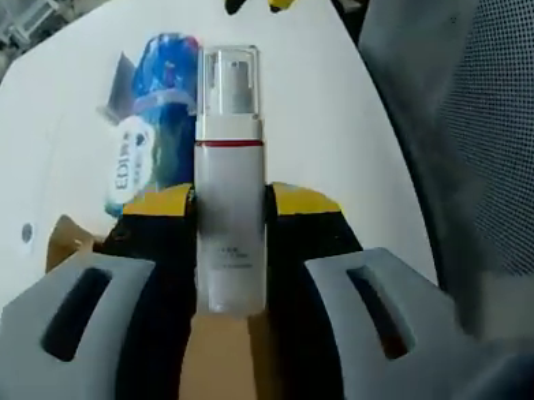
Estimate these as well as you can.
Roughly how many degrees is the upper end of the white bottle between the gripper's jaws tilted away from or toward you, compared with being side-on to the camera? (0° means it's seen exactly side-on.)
Toward me by 5 degrees
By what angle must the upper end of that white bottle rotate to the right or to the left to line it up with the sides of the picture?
Turn it to the right by 2 degrees
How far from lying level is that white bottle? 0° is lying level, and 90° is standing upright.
22 degrees
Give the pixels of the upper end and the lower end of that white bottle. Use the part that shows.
x=225, y=47 and x=233, y=316
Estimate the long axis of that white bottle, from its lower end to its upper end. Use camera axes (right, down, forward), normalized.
[-0.04, -0.99, -0.14]
